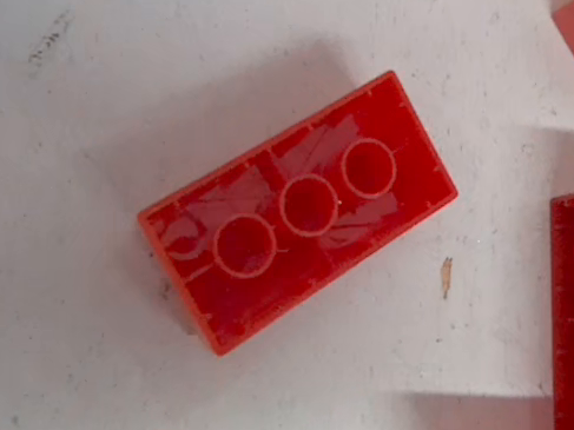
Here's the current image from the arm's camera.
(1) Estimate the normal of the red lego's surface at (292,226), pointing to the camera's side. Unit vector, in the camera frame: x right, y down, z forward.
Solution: x=0.19, y=-0.13, z=-0.97
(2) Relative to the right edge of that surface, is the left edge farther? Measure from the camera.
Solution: No.
